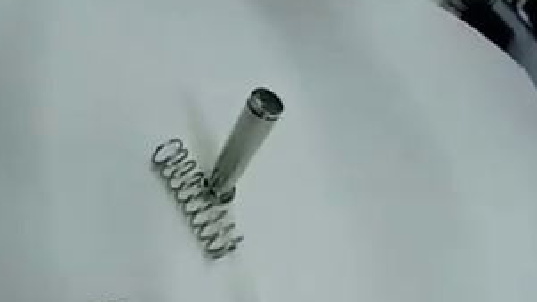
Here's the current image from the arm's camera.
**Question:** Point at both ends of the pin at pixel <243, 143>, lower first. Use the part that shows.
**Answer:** <213, 193> and <272, 93>

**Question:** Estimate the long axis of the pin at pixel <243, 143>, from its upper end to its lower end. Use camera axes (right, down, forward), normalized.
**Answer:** (-0.41, 0.57, 0.71)

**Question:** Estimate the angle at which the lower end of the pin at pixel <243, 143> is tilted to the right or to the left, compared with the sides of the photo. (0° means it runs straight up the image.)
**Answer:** to the left by 31 degrees

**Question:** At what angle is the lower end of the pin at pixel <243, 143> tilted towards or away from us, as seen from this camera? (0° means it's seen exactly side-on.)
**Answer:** away from us by 48 degrees

